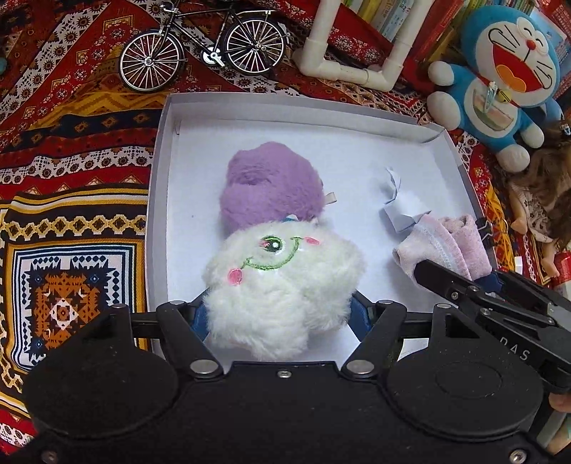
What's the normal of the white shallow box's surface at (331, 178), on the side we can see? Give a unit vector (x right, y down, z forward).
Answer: x=0.26, y=-0.33, z=-0.91
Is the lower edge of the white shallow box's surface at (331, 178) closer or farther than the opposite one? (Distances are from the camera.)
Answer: closer
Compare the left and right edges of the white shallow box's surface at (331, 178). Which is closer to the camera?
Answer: the left edge
